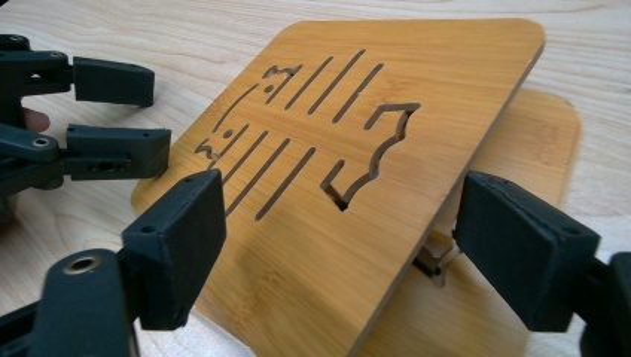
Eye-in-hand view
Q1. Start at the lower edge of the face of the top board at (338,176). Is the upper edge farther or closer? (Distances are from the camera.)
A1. Farther

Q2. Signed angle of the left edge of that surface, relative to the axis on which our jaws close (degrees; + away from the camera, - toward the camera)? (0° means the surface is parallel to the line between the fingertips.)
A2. 25

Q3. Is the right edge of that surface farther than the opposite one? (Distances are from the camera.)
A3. No

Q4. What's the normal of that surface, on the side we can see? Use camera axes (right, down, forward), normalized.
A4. x=-0.41, y=-0.54, z=-0.73

